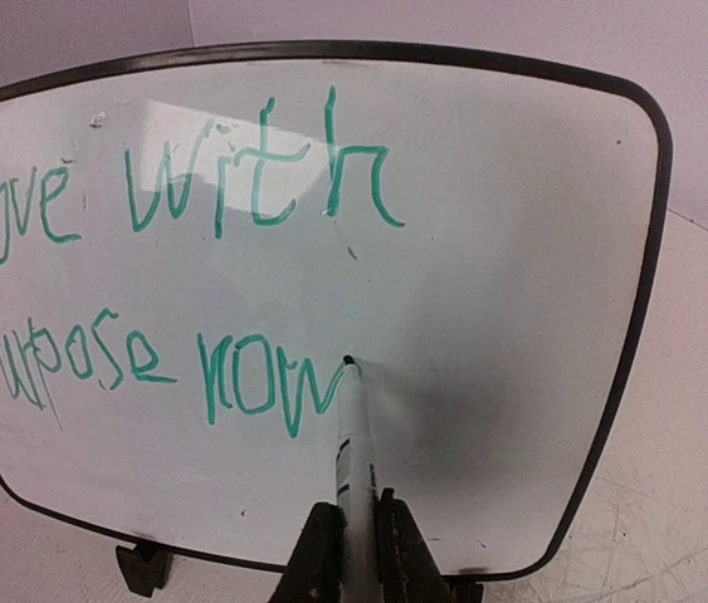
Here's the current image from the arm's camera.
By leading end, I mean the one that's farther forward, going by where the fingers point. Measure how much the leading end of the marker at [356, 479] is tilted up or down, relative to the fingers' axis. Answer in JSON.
{"direction": "none", "degrees": 0}

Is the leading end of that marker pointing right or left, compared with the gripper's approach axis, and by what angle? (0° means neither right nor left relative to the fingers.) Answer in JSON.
{"direction": "left", "degrees": 2}

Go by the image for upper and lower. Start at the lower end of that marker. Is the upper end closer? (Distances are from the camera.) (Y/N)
N

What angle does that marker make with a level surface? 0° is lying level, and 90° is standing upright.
24 deg

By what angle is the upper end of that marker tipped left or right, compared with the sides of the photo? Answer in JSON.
{"direction": "left", "degrees": 3}

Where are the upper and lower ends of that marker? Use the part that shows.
[350, 355] and [362, 602]

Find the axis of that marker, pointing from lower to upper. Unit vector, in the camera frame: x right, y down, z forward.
x=-0.03, y=-0.45, z=0.89

